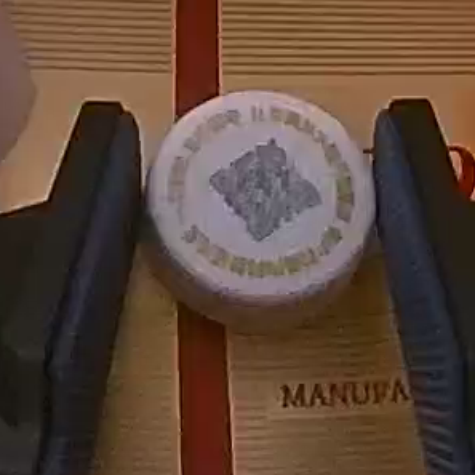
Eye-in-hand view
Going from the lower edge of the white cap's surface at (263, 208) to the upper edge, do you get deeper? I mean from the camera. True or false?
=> True.
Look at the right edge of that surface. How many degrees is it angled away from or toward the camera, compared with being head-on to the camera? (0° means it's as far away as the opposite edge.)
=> 5° away.
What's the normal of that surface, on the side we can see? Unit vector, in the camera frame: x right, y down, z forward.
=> x=0.07, y=-0.26, z=-0.96
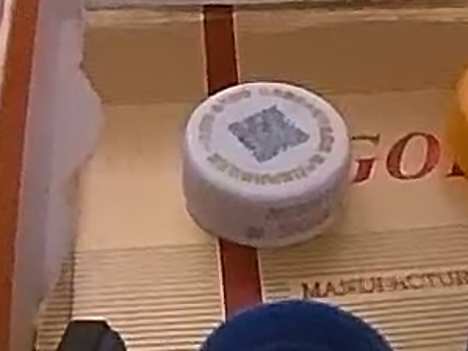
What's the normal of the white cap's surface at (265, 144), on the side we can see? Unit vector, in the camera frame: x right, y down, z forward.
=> x=0.03, y=-0.61, z=-0.79
